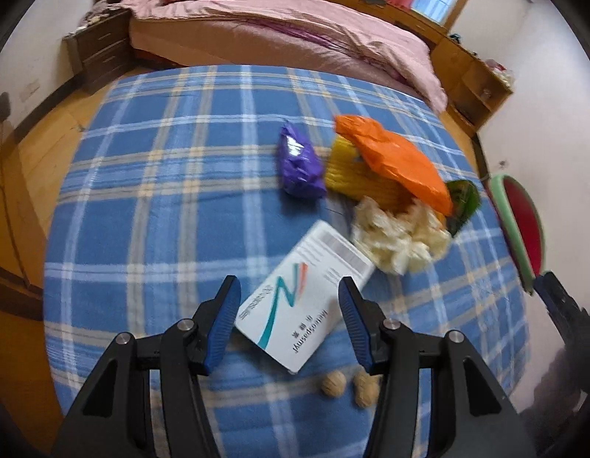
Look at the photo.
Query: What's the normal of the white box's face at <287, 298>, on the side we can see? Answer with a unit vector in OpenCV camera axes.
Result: (0.19, -0.42, -0.89)
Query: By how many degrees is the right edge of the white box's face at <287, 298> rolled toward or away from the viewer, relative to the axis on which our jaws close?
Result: 9 degrees away from the viewer
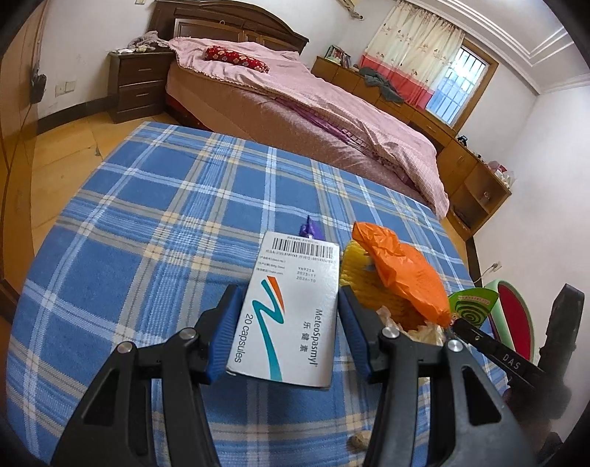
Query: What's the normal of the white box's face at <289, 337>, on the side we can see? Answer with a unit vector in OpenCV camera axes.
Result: (0.06, -0.67, -0.74)
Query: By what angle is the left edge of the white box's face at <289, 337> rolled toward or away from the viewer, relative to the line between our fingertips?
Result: 2 degrees toward the viewer
